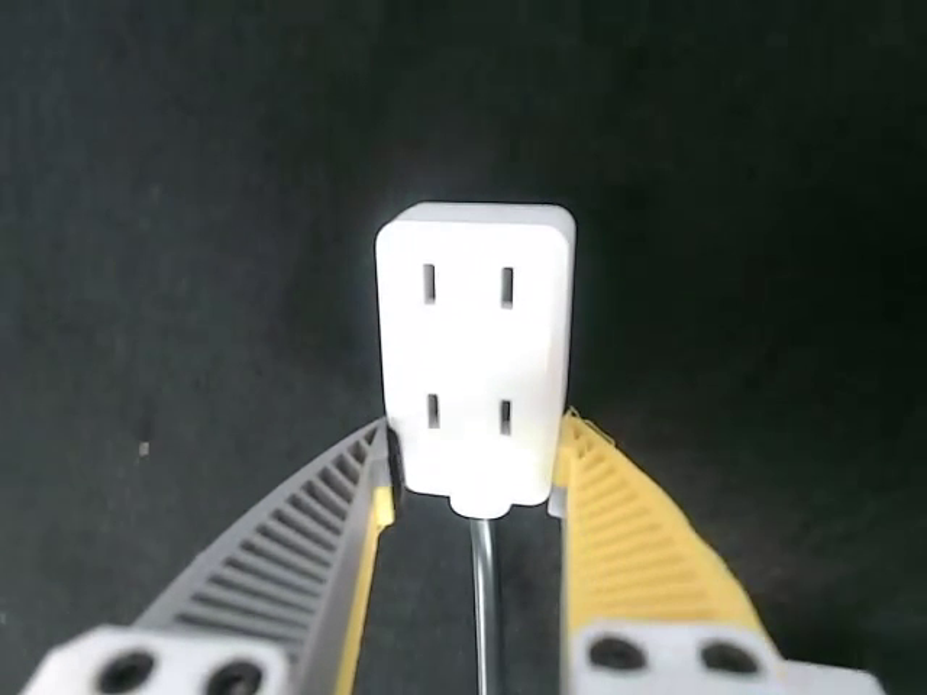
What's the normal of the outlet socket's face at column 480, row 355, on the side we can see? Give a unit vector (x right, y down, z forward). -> [-0.17, 0.45, -0.88]
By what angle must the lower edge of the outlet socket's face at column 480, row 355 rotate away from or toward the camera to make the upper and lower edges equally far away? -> Turn it 27 degrees toward the camera
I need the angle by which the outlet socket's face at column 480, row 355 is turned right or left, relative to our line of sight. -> 10 degrees left
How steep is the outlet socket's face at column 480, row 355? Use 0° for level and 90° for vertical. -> 9 degrees
